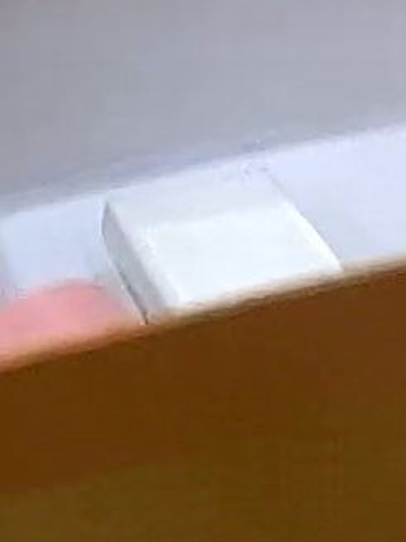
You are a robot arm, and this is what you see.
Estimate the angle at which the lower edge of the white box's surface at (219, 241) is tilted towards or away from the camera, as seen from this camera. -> 54° towards
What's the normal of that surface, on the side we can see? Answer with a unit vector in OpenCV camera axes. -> x=-0.02, y=-0.79, z=-0.61
